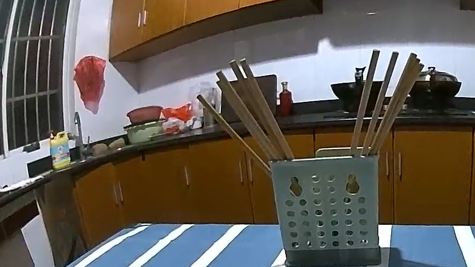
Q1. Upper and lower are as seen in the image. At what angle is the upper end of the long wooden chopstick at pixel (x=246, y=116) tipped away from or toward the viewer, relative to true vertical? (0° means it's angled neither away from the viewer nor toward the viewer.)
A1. 13° toward the viewer

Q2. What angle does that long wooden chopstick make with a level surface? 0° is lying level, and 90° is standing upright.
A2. 59°

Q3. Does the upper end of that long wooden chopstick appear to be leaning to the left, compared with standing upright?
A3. yes

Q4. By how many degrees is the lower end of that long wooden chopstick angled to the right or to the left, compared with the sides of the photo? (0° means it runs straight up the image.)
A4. 33° to the right

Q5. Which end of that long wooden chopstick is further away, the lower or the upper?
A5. the lower end

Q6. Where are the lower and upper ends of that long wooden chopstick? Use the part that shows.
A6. (x=276, y=161) and (x=217, y=72)

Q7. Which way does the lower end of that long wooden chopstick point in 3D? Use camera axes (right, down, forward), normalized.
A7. (0.57, 0.78, 0.24)

